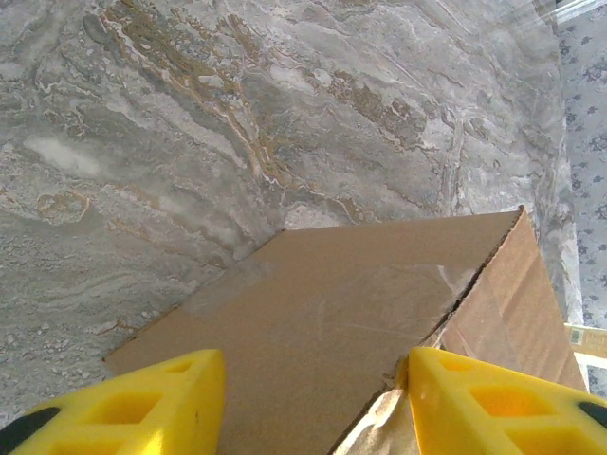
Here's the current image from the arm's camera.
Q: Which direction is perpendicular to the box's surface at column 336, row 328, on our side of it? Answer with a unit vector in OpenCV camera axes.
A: x=-0.43, y=-0.87, z=-0.25
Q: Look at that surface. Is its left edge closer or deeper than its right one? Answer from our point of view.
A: Deeper.
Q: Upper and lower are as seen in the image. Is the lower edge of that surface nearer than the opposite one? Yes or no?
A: Yes.
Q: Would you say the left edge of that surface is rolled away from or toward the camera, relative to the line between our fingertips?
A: Away from the camera.
